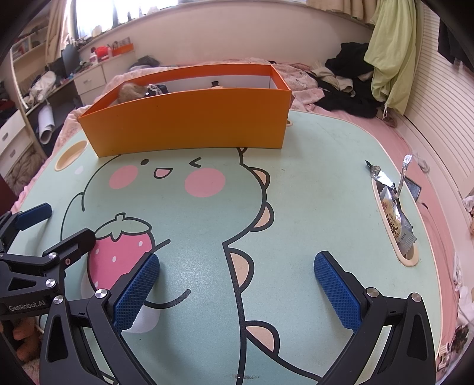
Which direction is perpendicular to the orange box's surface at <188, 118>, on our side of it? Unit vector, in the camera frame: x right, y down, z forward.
(-0.02, 0.80, -0.59)

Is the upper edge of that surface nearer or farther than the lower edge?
Nearer.

